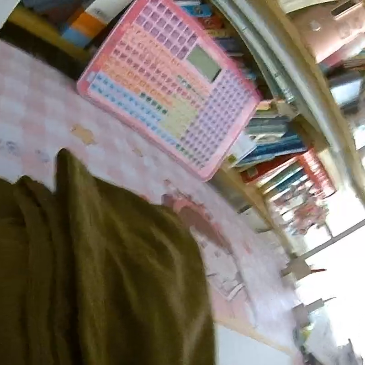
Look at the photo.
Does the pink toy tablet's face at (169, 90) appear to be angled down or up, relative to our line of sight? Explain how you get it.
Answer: Normal (right, down, forward): x=0.59, y=0.37, z=-0.72
Result: Down
